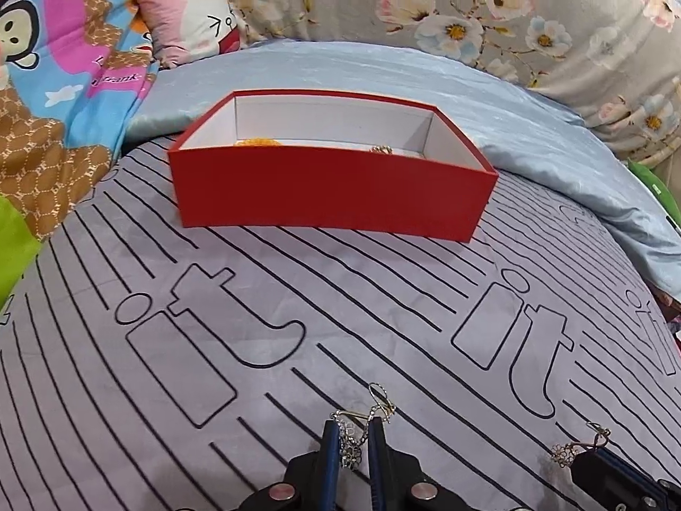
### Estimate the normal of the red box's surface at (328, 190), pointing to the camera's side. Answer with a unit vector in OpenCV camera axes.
[0.02, 0.68, -0.73]

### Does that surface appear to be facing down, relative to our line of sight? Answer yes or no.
yes

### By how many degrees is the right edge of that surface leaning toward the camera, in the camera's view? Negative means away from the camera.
0

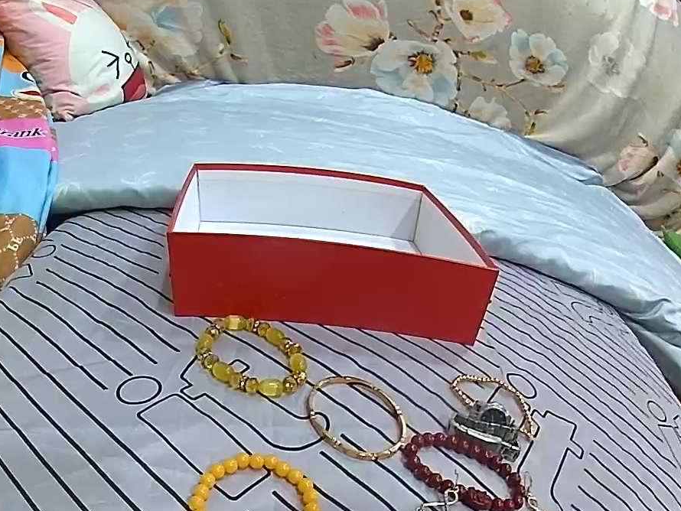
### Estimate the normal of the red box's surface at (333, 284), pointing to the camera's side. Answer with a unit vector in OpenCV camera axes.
[0.13, 0.45, -0.88]

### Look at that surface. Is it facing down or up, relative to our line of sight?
down

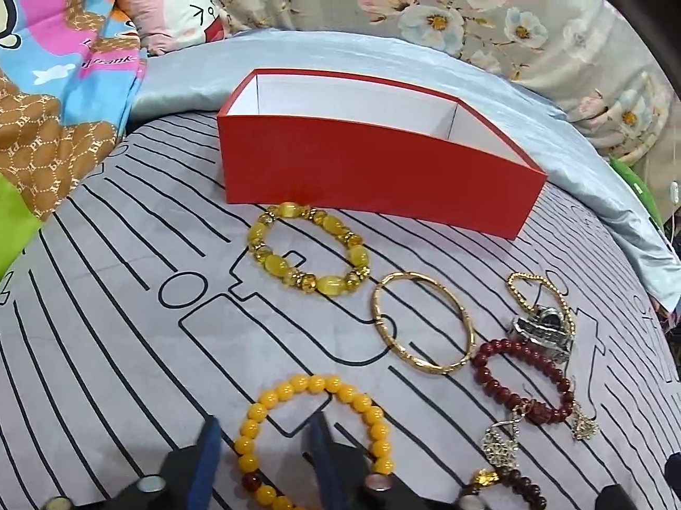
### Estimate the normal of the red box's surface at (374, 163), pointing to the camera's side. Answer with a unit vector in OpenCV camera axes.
[0.05, 0.70, -0.71]

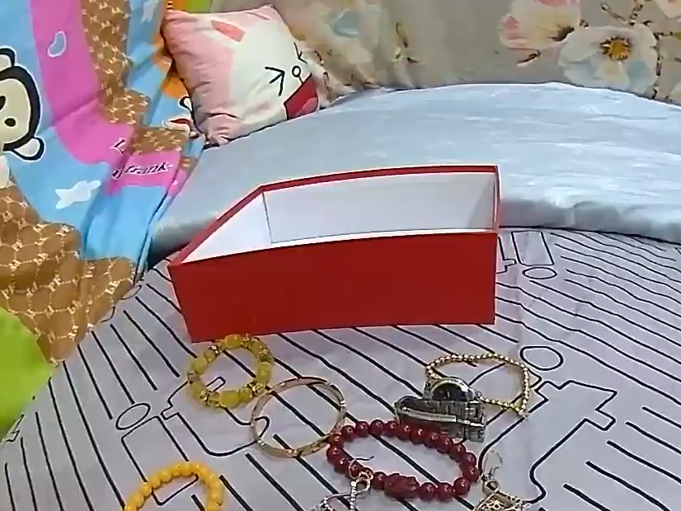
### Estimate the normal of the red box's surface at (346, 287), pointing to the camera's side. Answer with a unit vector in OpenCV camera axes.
[-0.23, 0.42, -0.88]

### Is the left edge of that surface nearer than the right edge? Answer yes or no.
no

